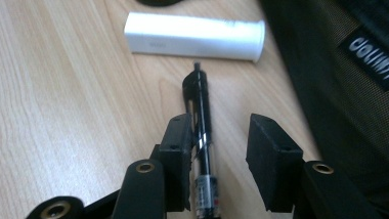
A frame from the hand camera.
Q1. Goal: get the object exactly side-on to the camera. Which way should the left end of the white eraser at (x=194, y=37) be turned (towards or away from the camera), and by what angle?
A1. turn it towards the camera by 3 degrees

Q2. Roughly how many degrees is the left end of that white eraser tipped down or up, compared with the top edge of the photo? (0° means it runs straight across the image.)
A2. up by 5 degrees

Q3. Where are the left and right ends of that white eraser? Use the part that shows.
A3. (x=124, y=31) and (x=263, y=43)

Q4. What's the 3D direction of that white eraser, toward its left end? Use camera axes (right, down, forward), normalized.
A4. (-1.00, -0.08, 0.02)

